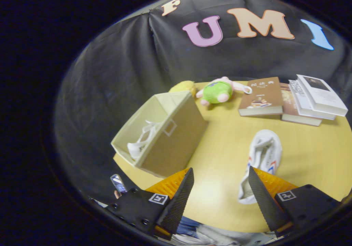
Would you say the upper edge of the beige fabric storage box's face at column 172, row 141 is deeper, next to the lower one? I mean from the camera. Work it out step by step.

Normal (right, down, forward): [0.72, 0.08, -0.69]
Result: Nope.

